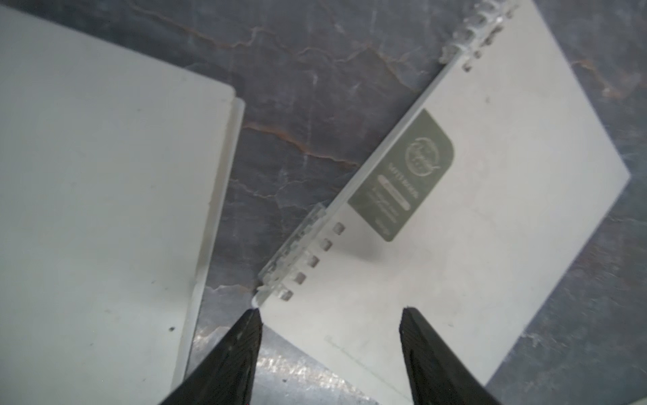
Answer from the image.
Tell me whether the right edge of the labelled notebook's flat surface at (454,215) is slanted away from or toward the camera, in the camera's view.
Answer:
Away from the camera.
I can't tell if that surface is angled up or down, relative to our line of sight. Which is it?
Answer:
Down.
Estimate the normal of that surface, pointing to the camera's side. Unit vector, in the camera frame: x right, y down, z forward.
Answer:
x=0.18, y=0.12, z=-0.98
